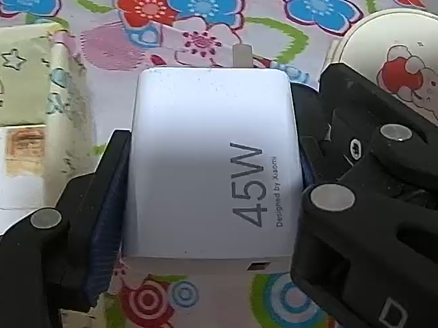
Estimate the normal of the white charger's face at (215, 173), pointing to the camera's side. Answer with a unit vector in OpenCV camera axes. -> (0.00, -0.37, -0.93)
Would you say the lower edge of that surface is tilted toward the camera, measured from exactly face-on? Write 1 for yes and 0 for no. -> 1
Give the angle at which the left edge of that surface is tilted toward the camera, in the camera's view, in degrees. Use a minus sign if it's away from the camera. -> -1
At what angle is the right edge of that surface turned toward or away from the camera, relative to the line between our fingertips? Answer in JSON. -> {"direction": "toward", "degrees": 2}
